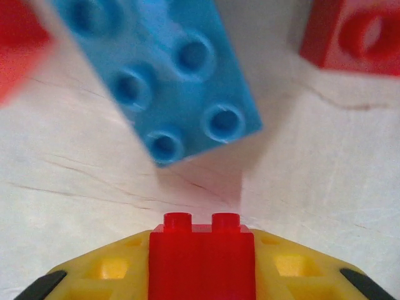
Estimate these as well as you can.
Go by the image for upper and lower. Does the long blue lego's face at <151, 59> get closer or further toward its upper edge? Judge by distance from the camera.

Closer

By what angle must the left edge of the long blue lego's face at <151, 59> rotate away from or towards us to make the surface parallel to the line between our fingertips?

Turn it towards us by 7 deg

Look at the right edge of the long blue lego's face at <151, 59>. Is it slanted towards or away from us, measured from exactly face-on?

Towards

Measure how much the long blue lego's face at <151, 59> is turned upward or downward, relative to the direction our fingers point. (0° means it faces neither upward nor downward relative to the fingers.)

Down by 3 deg

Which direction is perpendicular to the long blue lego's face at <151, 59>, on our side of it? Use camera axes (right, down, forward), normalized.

x=-0.12, y=0.49, z=-0.87

